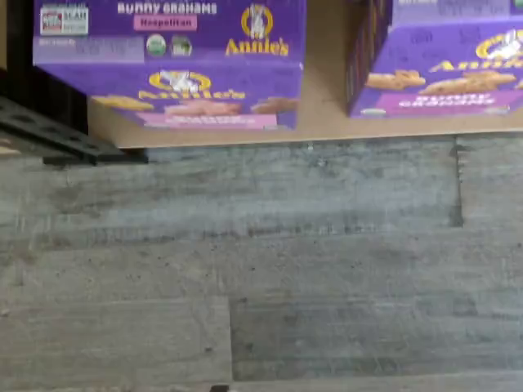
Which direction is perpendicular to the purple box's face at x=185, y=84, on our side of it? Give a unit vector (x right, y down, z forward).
[-0.01, 1.00, -0.06]

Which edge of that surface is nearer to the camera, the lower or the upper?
The upper edge

